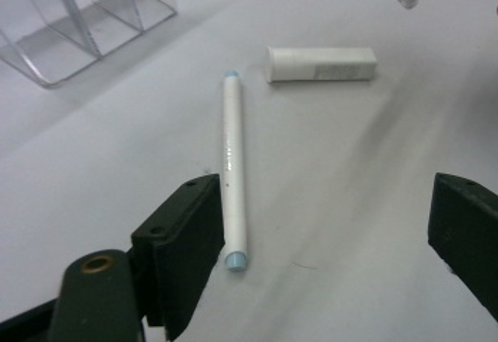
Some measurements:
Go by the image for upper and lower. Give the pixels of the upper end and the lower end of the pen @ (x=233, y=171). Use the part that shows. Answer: (x=231, y=71) and (x=236, y=270)
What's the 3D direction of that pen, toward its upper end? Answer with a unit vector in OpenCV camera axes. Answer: [-0.04, -0.86, 0.51]
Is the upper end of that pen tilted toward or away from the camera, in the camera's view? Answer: away
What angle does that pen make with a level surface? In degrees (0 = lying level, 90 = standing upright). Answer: 0 degrees
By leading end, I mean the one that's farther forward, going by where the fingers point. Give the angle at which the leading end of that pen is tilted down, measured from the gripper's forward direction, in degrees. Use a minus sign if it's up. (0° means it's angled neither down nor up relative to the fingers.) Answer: -43
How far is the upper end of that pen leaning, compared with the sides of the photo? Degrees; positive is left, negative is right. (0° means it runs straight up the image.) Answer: 1
